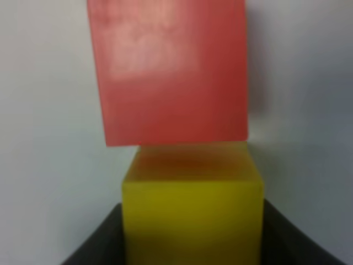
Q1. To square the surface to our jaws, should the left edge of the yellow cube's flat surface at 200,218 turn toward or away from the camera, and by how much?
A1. turn it toward the camera by 3 degrees

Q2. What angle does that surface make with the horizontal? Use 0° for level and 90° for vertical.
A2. 3 degrees

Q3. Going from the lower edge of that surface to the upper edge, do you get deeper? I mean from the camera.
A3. no

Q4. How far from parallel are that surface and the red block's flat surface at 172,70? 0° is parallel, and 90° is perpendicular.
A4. 8 degrees

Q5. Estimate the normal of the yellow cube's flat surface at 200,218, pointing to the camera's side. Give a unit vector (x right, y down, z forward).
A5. x=-0.02, y=0.18, z=-0.98

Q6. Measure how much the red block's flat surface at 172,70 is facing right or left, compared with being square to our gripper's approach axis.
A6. left by 6 degrees

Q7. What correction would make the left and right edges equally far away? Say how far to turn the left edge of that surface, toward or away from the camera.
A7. turn it toward the camera by 5 degrees

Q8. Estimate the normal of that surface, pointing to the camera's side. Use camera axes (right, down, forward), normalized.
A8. x=-0.08, y=0.30, z=-0.95

